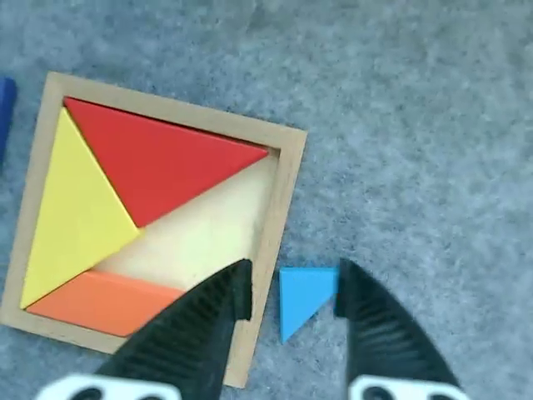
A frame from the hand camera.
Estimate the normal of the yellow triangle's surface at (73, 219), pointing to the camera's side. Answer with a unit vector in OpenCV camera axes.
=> [-0.09, 0.02, -1.00]
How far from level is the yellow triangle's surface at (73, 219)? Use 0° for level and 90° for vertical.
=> 1°
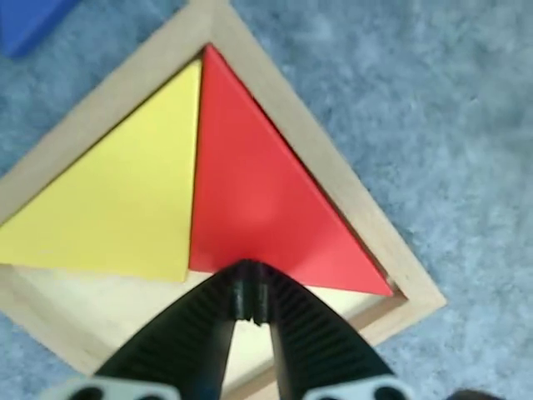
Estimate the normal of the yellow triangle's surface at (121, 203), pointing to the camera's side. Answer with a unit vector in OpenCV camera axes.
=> [-0.01, 0.37, -0.93]
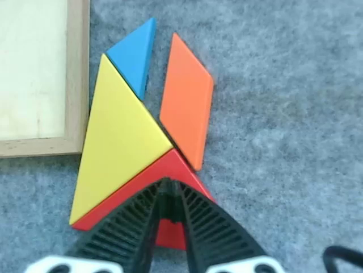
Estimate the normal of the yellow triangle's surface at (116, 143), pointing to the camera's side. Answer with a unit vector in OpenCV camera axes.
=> [-0.21, -0.14, -0.97]
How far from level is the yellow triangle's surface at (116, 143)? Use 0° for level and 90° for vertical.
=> 3°
